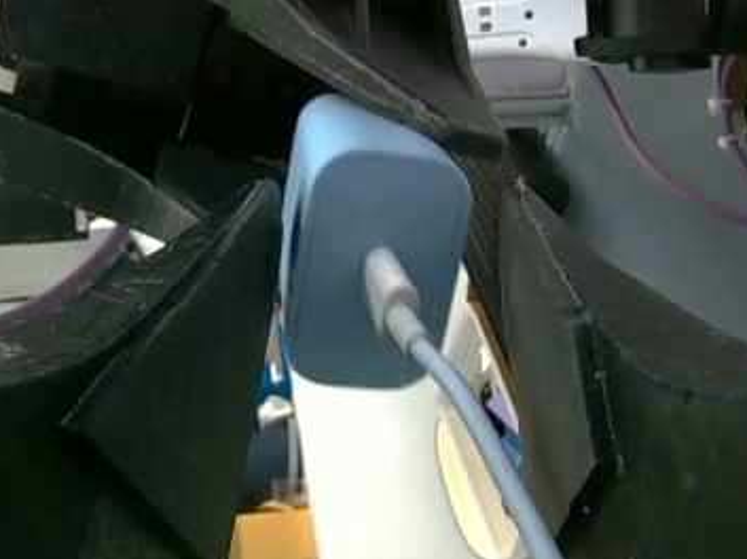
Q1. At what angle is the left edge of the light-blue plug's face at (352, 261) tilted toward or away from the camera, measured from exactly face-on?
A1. toward the camera by 6 deg

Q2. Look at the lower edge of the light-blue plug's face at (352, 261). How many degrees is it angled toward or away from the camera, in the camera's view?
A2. away from the camera by 22 deg

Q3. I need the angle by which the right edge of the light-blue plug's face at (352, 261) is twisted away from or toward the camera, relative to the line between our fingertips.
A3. away from the camera by 10 deg

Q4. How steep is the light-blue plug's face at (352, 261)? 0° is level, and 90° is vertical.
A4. 84 deg

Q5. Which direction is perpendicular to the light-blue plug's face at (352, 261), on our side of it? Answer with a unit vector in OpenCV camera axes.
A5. (0.12, 0.38, -0.92)

